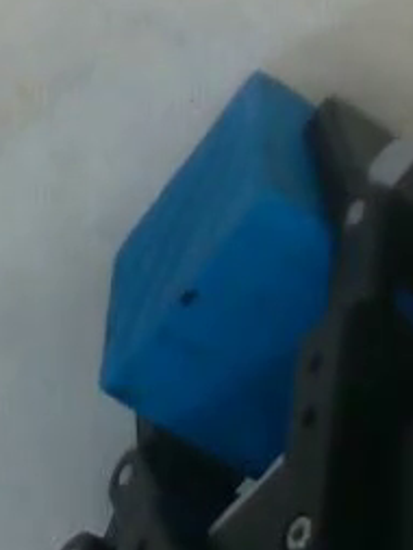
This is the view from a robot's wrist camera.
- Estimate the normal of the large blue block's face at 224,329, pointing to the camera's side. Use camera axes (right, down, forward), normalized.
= x=-0.15, y=0.52, z=-0.84
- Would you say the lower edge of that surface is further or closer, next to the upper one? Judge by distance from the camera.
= Further.
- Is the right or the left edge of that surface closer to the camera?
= Right.
